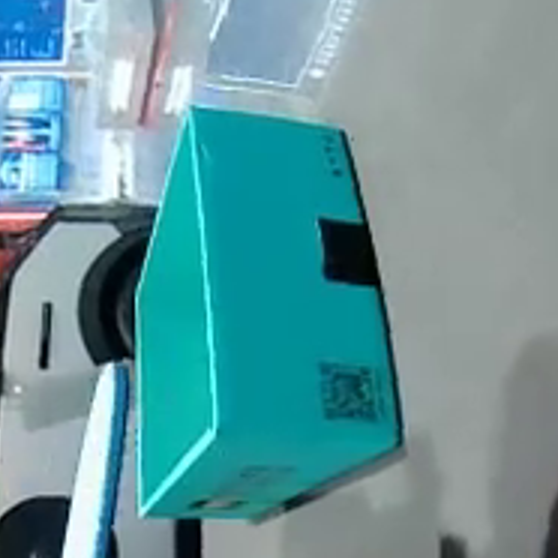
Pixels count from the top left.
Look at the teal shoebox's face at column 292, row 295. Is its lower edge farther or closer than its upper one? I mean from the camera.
closer
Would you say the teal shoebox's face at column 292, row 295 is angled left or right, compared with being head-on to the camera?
right
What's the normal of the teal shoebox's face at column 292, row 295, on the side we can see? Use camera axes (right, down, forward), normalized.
(0.34, -0.49, -0.80)
